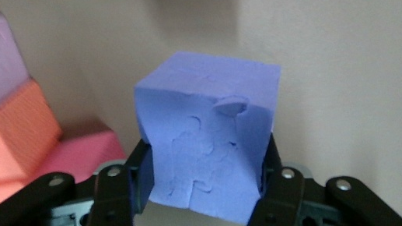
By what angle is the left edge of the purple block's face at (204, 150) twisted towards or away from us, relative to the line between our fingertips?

away by 11°

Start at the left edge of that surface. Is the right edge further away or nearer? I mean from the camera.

nearer

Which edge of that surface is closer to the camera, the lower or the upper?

upper

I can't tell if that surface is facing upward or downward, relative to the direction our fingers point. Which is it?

down

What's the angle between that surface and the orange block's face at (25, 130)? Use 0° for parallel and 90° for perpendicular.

83°

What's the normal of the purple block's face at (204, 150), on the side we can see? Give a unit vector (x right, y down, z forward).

(-0.26, 0.49, -0.83)

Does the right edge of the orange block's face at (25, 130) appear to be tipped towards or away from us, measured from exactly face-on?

away

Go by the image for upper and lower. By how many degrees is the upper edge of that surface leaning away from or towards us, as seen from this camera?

away by 6°

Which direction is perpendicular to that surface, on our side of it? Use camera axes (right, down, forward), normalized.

(0.96, -0.13, -0.24)

